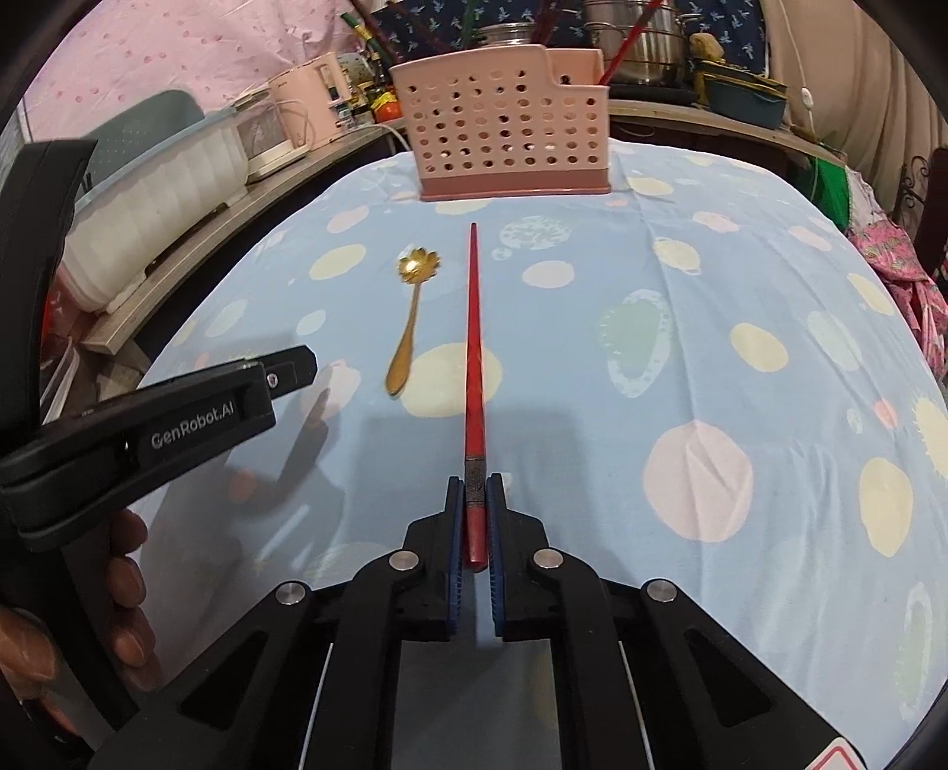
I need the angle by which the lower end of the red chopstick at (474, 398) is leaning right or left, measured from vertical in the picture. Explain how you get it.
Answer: Ends: lower (476, 572); upper (473, 223)
Result: Right by 1 deg
